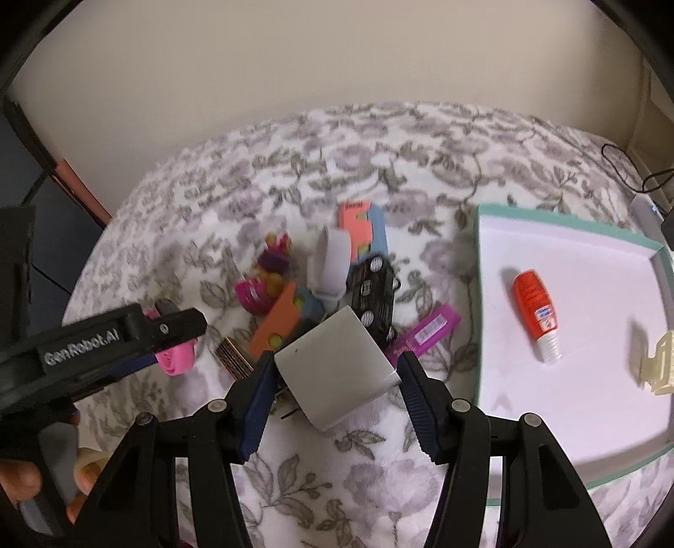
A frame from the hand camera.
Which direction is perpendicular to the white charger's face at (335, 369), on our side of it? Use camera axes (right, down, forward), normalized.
x=-0.14, y=-0.40, z=-0.91
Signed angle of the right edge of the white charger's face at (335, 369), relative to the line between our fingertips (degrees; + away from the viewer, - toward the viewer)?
-8
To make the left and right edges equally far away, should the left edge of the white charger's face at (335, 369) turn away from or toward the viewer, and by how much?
turn it 8° toward the viewer
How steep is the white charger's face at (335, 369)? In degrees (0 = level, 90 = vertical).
10°
